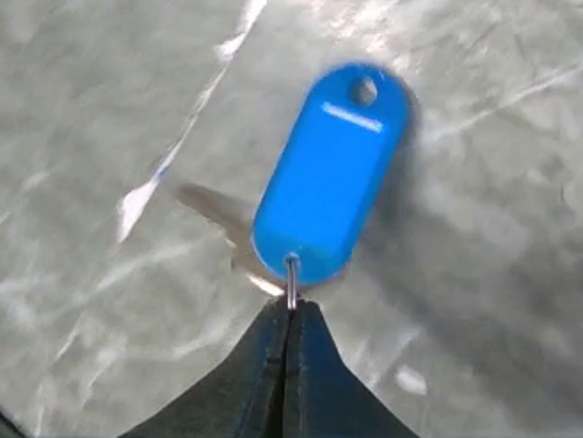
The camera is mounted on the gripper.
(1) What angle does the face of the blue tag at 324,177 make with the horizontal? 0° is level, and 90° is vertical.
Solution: 28 degrees.
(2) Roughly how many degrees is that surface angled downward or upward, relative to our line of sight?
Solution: Up by 4 degrees.
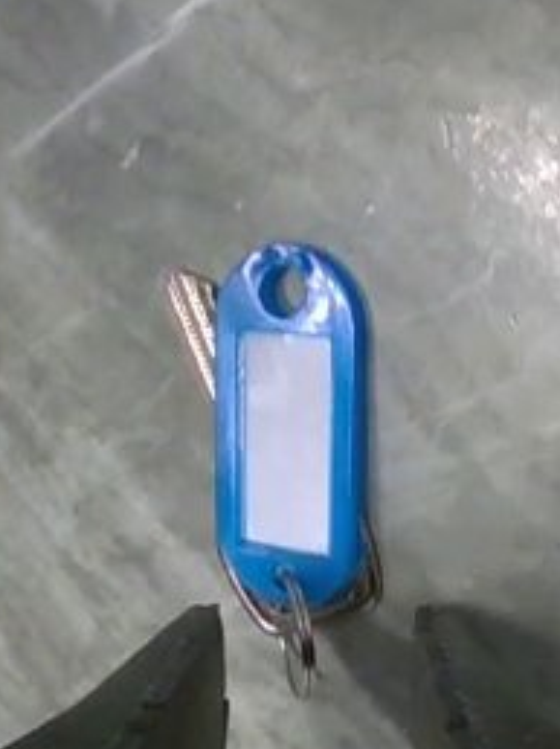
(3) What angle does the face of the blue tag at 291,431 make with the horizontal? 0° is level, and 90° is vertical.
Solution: 3 degrees.
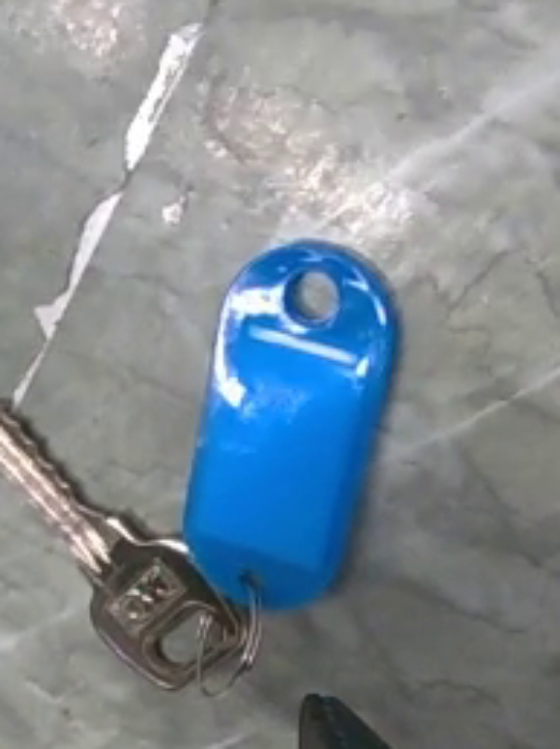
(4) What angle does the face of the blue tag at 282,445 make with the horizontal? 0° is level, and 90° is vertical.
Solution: 6 degrees.
